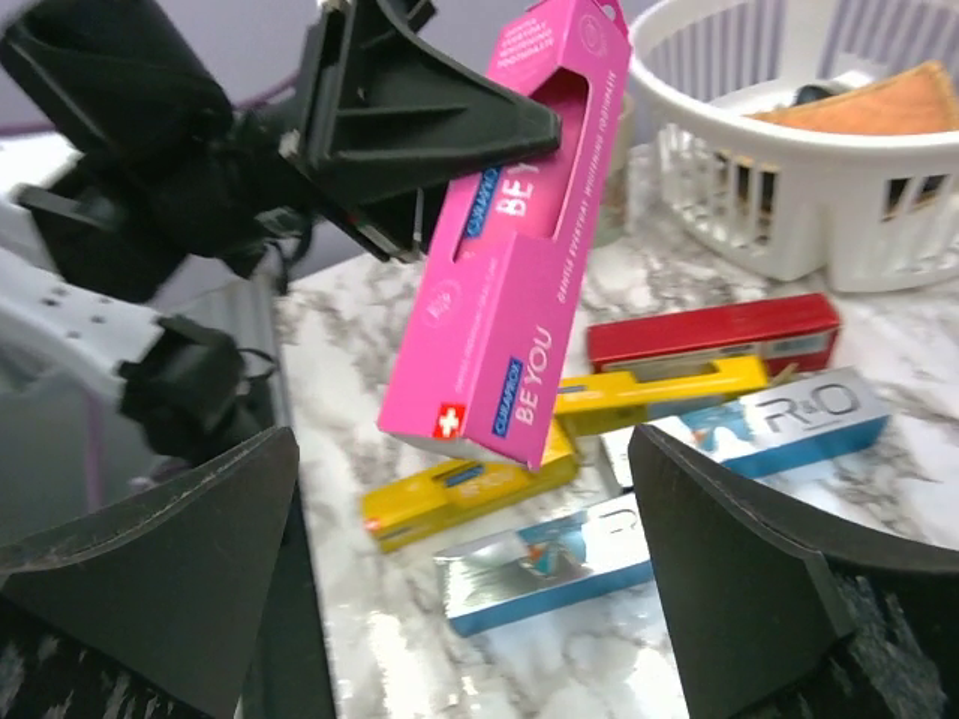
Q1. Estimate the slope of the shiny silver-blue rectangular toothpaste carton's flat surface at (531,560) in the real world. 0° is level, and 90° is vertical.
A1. 0°.

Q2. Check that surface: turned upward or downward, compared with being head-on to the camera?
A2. Upward.

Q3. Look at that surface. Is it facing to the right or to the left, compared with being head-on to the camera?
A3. To the left.

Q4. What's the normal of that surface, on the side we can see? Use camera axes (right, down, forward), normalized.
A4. (-0.22, -0.66, -0.72)

